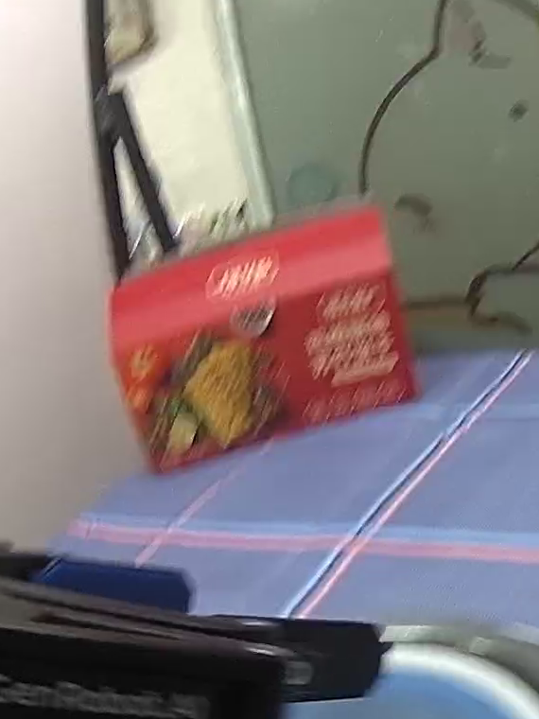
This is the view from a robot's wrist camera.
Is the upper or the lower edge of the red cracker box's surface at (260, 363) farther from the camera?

the lower edge

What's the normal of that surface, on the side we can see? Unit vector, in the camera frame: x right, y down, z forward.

(-0.08, 0.23, -0.97)

